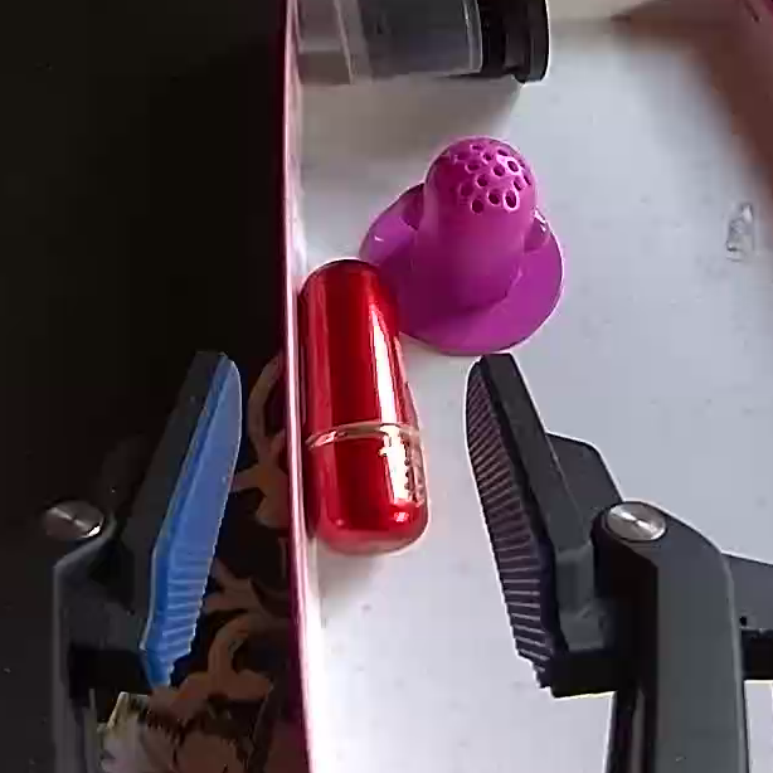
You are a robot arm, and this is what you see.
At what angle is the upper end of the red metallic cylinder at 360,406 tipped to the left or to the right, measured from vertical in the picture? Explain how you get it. Ends: upper 347,259; lower 373,552
Result: 5 degrees to the left.
